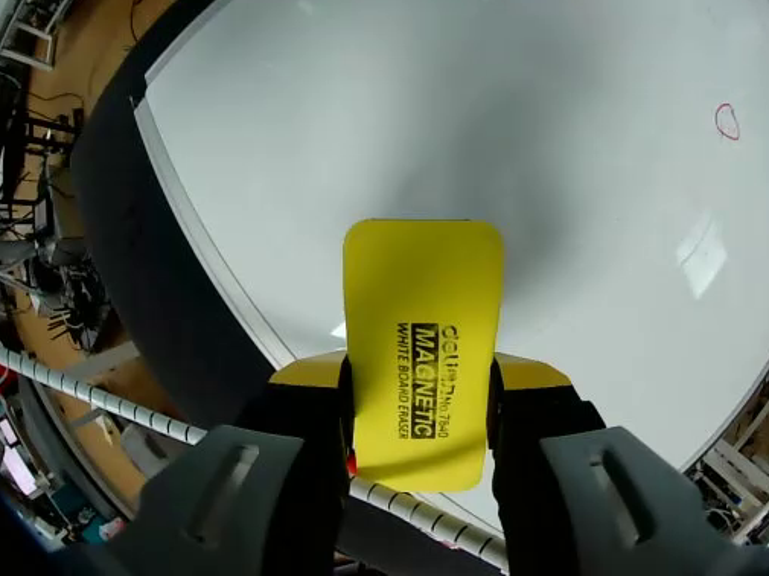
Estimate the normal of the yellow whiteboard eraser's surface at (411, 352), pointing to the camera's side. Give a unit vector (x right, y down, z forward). x=-0.09, y=0.17, z=-0.98
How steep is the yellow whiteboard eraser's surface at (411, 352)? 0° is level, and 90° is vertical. 4 deg
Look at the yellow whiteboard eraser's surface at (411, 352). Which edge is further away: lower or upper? the lower edge
